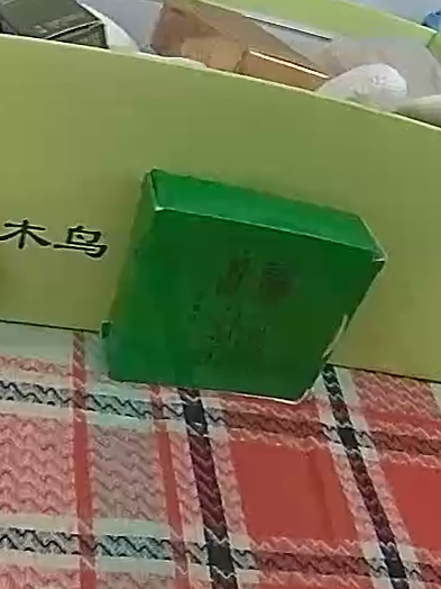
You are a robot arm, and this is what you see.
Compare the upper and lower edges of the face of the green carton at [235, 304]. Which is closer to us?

Upper

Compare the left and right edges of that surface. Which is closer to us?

Left

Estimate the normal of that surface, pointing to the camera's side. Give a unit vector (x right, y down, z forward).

[0.15, 0.61, -0.78]

